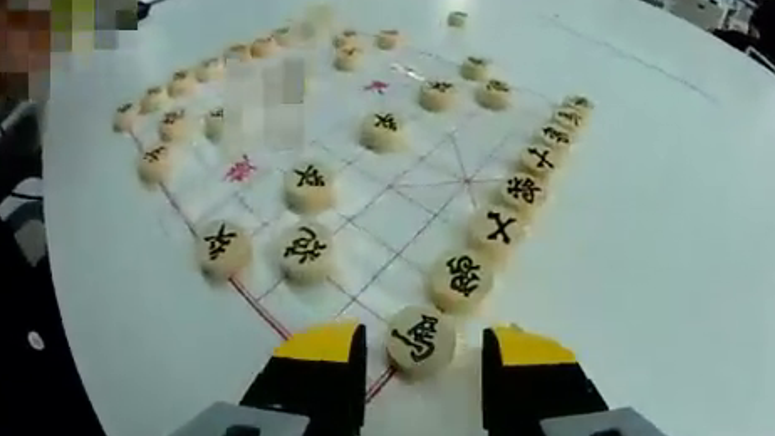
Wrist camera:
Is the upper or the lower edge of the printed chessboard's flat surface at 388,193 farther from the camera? the upper edge
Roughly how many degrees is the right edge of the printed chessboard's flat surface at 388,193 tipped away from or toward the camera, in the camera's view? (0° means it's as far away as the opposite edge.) 0°
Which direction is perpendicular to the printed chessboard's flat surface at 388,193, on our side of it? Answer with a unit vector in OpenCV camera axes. (0.00, -0.63, -0.78)
